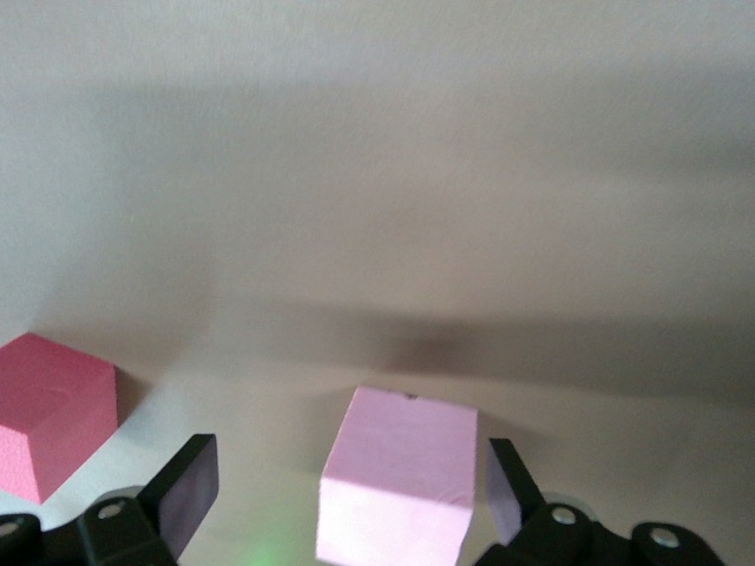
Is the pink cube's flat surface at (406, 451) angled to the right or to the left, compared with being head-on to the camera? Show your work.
Normal (right, down, forward): [0.07, -0.88, -0.47]
Result: right
